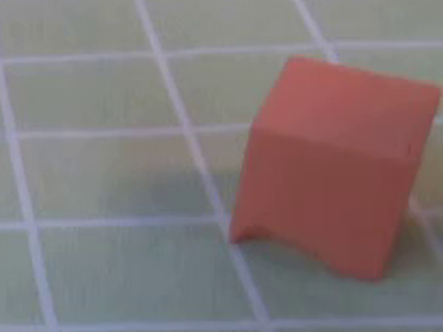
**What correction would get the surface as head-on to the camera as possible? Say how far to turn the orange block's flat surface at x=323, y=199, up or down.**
Turn it 33 degrees up

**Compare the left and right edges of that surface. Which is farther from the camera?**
The left edge

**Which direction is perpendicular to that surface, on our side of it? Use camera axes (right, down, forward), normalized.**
(-0.27, 0.51, -0.82)

